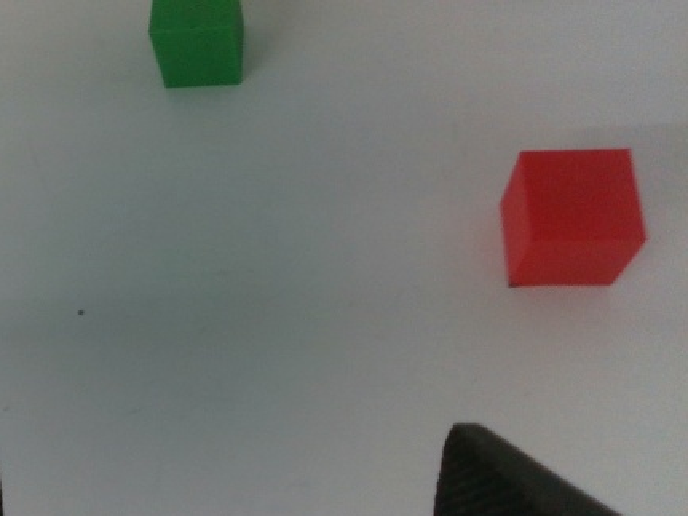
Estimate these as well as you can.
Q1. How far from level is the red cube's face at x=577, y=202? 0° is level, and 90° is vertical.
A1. 4°

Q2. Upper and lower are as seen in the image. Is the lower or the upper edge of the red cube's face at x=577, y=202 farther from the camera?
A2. Upper

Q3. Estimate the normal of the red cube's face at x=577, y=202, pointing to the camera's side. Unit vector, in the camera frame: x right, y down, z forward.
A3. x=0.01, y=-0.40, z=-0.92

